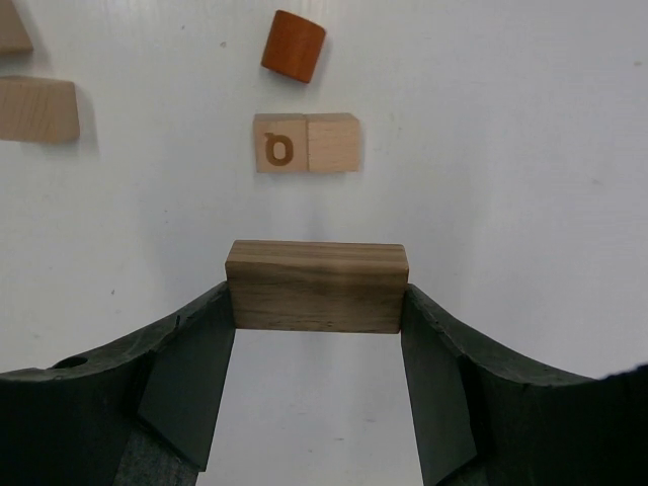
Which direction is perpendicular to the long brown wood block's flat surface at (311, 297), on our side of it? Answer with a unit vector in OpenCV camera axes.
x=-0.04, y=0.57, z=-0.82
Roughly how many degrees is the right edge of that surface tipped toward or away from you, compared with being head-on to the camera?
Toward by 5 deg
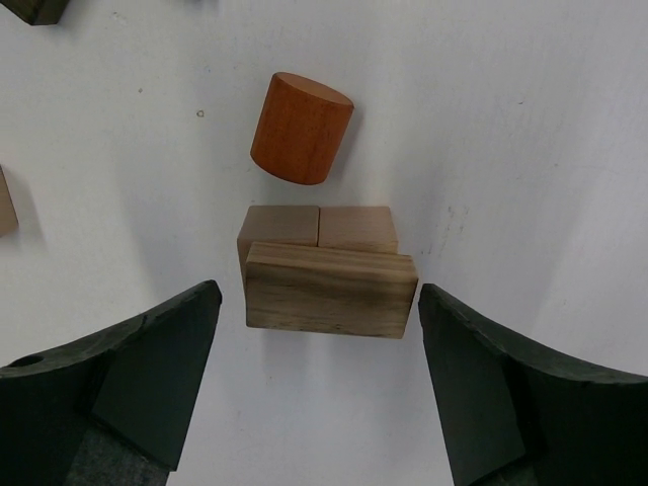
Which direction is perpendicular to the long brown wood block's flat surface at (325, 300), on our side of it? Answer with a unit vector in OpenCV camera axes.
x=-0.03, y=0.47, z=-0.88
